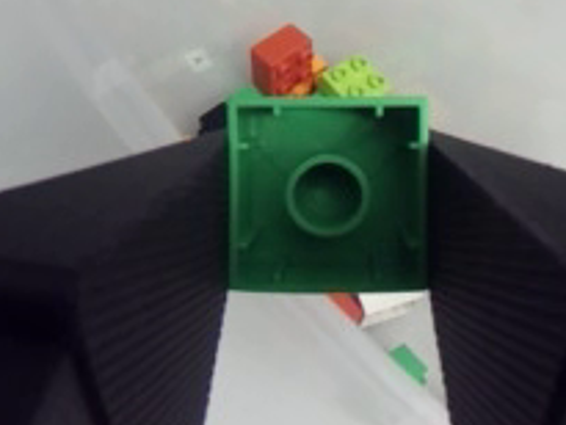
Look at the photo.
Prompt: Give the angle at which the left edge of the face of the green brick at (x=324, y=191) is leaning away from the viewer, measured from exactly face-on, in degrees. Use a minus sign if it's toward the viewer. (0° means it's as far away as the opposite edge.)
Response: 4

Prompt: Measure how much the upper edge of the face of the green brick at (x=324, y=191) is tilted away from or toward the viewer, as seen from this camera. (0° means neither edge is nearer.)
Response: 8 degrees toward

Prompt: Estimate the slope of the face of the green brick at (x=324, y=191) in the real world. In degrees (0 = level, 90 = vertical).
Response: 35 degrees

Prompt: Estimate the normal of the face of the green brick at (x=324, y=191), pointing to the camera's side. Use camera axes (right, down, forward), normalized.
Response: [-0.13, 0.17, -0.98]

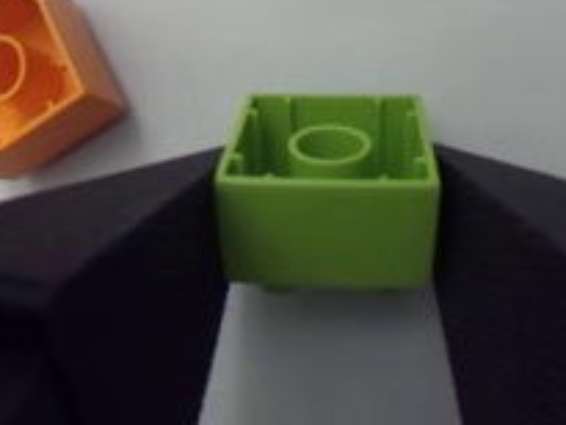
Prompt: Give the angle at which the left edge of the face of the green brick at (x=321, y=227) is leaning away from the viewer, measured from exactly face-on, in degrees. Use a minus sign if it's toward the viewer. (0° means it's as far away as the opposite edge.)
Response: 4

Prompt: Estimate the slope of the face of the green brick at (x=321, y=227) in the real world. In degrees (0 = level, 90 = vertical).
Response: 31 degrees

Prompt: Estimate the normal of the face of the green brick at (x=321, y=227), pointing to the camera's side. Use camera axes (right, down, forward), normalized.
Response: [-0.11, 0.53, -0.84]

